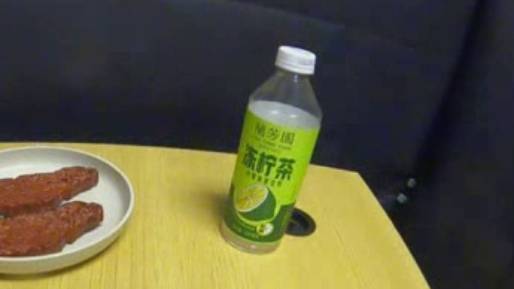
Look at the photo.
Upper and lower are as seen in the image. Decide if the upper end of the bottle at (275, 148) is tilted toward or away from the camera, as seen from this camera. Toward
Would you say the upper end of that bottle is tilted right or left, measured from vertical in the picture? Right
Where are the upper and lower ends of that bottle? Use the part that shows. (300, 48) and (244, 248)
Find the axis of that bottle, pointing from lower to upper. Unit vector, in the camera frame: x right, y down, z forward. [0.24, -0.93, -0.27]
